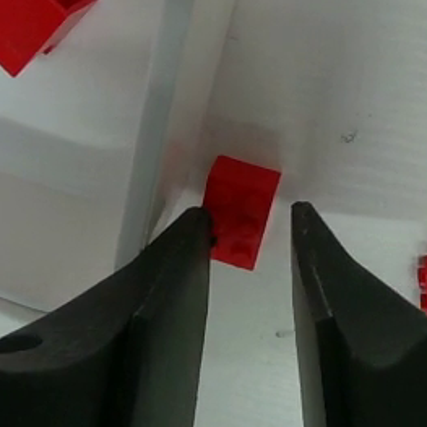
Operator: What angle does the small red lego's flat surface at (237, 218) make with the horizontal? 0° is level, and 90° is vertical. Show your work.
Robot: Normal (right, down, forward): x=-0.17, y=0.38, z=-0.91
Up: x=-0.22, y=0.56, z=-0.80
Result: 12 degrees
